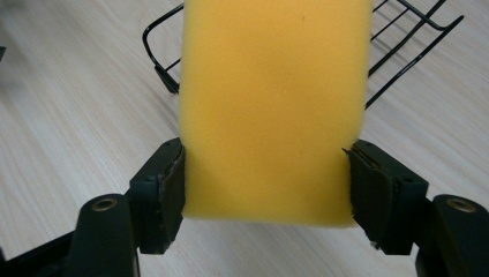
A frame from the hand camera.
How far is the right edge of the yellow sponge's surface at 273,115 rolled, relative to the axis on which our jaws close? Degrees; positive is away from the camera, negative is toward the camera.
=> -3
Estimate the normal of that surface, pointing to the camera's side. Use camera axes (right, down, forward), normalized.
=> x=-0.05, y=0.08, z=-1.00
